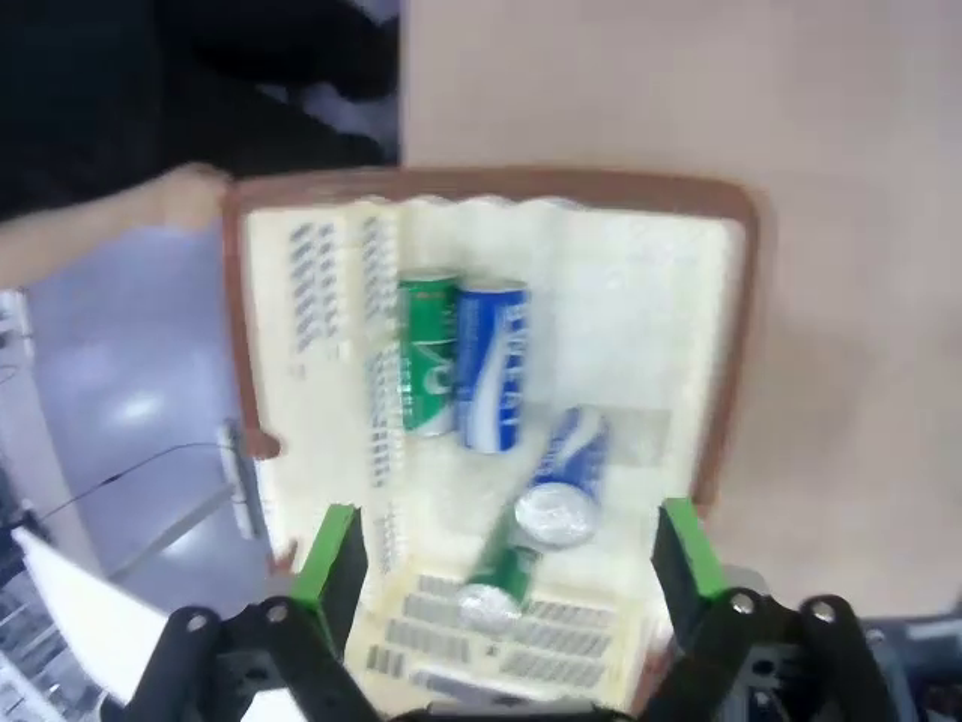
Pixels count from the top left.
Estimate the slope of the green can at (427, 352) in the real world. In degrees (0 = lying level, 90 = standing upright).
2 degrees

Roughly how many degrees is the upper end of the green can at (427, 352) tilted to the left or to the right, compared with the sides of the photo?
0 degrees

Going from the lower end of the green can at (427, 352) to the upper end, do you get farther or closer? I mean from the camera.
Closer

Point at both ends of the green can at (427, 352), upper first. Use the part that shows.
(428, 269) and (428, 435)

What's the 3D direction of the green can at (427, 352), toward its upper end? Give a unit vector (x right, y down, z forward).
(0.03, -0.93, -0.36)

